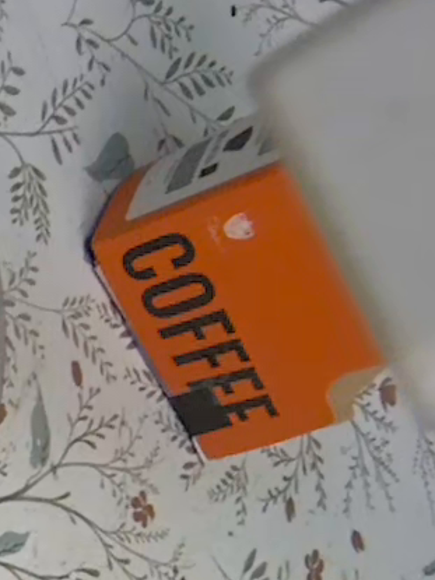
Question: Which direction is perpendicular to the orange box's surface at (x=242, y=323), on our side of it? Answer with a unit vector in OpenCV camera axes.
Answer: x=-0.19, y=0.55, z=-0.81

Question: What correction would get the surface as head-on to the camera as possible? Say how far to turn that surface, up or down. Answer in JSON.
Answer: {"turn": "up", "degrees": 35}

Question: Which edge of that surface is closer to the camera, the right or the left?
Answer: Right

